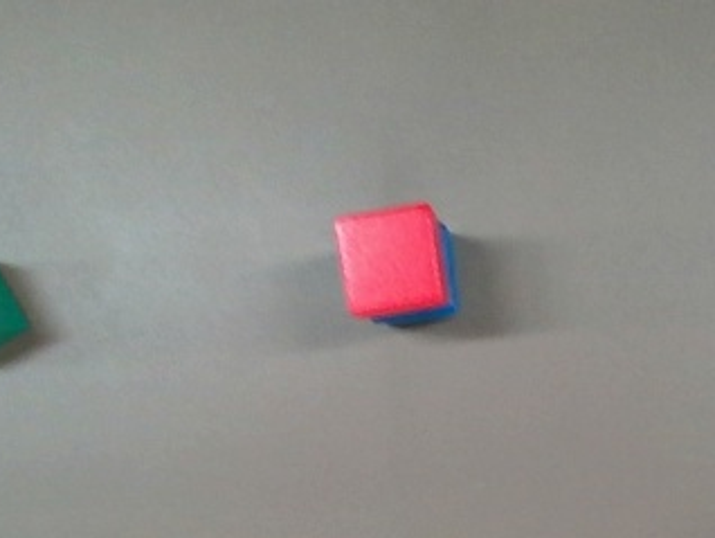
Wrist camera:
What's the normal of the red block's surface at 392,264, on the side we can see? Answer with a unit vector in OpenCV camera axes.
[-0.29, 0.05, -0.95]
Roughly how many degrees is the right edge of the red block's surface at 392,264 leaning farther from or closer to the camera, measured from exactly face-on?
closer by 15 degrees
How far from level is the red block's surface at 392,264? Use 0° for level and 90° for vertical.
9 degrees
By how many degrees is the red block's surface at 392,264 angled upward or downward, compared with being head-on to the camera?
down by 3 degrees
